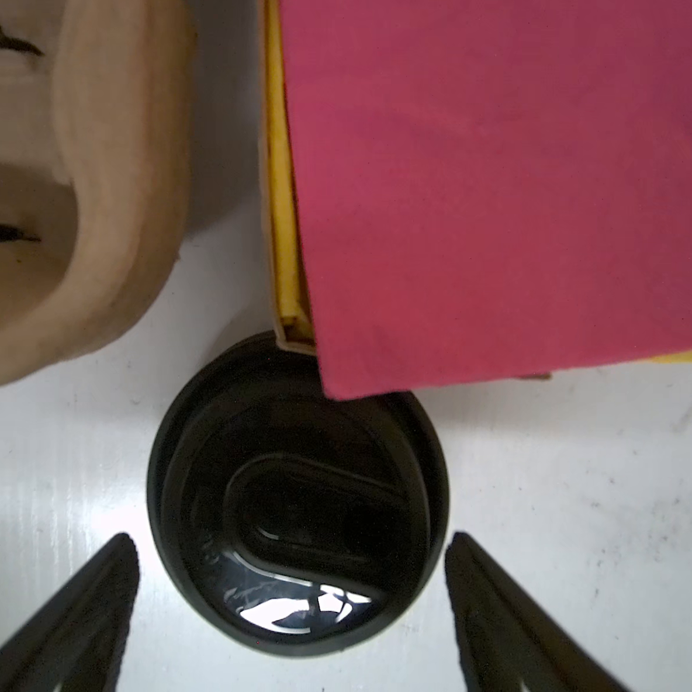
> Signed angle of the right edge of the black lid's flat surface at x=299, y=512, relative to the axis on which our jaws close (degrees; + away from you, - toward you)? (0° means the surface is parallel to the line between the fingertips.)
-6
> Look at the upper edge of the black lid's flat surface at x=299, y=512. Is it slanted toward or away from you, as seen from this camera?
toward
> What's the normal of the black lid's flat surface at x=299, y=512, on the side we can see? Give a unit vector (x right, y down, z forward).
x=0.05, y=0.11, z=-0.99
